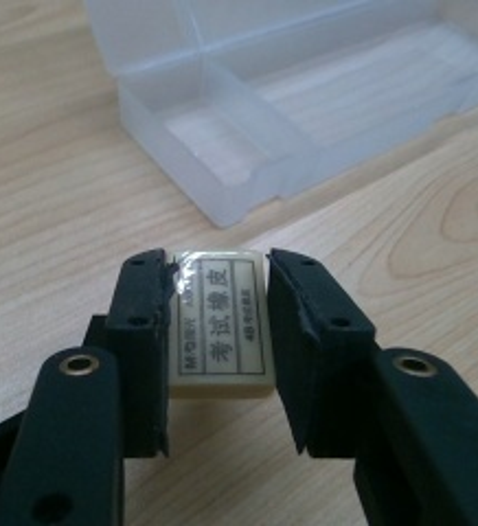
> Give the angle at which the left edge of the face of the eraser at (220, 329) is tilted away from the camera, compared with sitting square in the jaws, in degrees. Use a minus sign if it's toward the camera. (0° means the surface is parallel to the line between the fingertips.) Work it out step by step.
Normal (right, down, forward): (0.20, -0.55, -0.81)
Line between the fingertips: (0.99, 0.00, 0.14)
Result: -5
